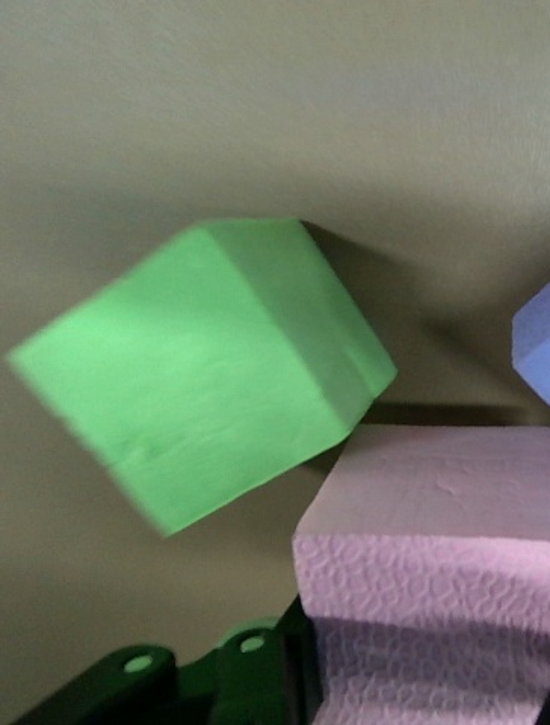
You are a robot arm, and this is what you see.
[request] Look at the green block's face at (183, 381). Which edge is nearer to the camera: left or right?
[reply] Right
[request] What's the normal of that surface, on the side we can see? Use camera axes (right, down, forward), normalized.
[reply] [-0.36, 0.27, -0.89]
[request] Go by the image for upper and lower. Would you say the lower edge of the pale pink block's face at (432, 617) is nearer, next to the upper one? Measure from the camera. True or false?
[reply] False
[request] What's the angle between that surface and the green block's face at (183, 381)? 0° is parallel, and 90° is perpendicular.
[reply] 2°
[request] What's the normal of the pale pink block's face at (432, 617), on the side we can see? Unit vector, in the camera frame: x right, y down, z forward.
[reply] [-0.33, 0.26, -0.91]
